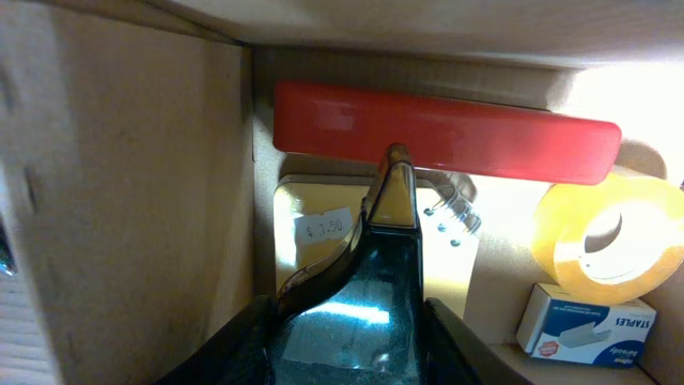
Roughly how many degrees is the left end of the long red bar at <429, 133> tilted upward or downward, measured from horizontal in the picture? upward by 8°
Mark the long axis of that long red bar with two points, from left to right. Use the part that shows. <274, 112> and <616, 158>
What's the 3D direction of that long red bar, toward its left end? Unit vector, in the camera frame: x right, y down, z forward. [-0.99, -0.14, 0.03]
